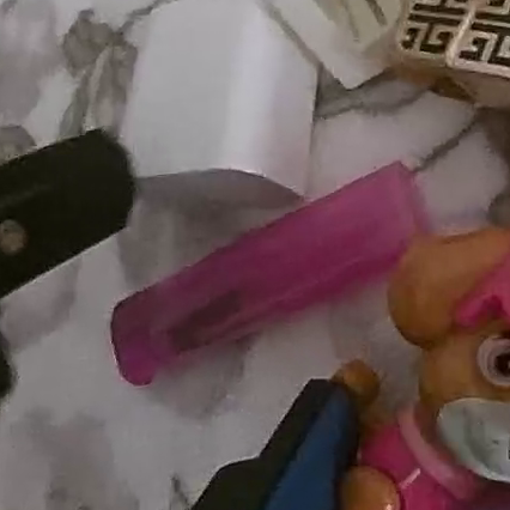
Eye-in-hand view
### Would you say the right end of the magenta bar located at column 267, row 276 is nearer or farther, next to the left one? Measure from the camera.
nearer

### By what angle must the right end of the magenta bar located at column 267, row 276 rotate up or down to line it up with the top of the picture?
turn it down by 27 deg

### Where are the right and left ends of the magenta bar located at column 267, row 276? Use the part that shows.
column 425, row 198 and column 111, row 356

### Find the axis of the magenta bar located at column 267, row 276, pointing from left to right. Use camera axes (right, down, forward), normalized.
x=0.79, y=-0.40, z=-0.46

